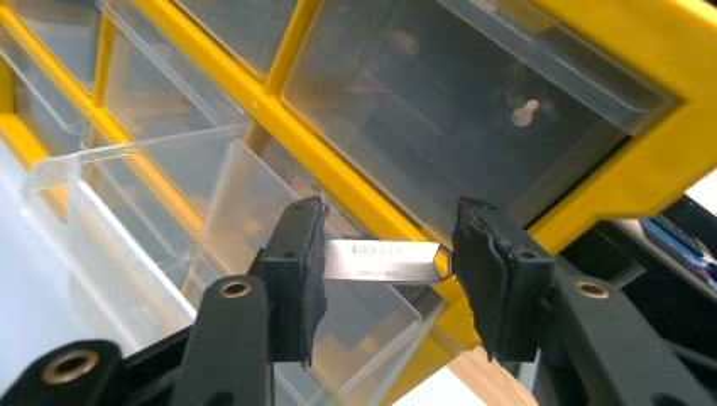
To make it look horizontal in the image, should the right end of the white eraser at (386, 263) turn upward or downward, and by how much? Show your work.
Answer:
Ends: right (450, 264); left (324, 261)
Result: Turn it 1° up.
